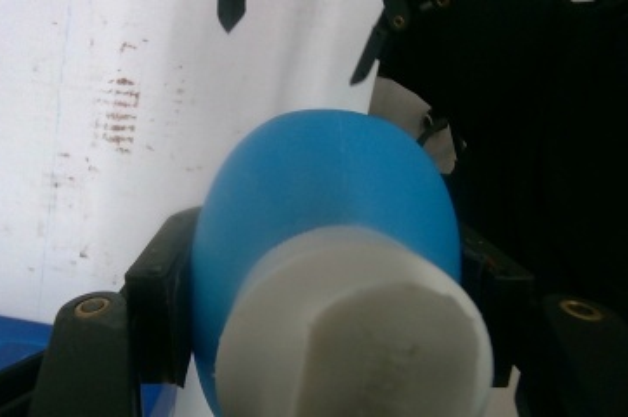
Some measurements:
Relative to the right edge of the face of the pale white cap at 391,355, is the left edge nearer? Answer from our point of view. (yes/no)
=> yes
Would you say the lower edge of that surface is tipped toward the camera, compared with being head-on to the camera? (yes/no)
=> no
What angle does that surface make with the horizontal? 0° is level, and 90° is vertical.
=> 6°
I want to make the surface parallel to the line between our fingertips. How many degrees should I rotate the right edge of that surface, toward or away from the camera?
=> turn it toward the camera by 5°
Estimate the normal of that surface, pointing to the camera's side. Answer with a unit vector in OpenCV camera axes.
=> (0.20, 0.07, -0.98)
